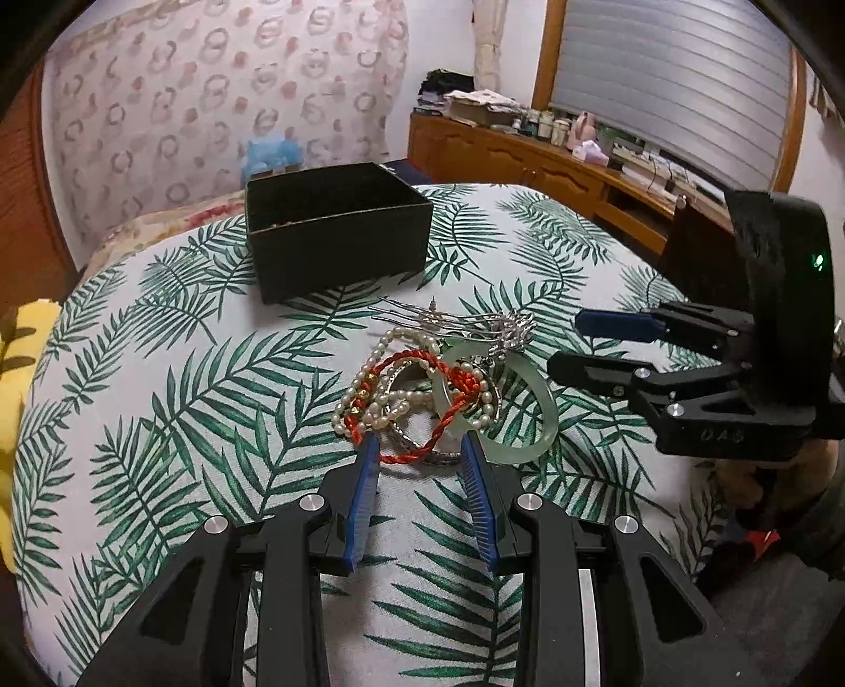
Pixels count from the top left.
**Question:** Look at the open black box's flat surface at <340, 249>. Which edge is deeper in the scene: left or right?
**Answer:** Right

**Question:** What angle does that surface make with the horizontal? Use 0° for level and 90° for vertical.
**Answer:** 88 degrees

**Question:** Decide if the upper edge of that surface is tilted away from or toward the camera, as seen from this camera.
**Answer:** Toward

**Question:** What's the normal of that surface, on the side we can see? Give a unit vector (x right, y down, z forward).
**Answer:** x=0.45, y=0.68, z=-0.57

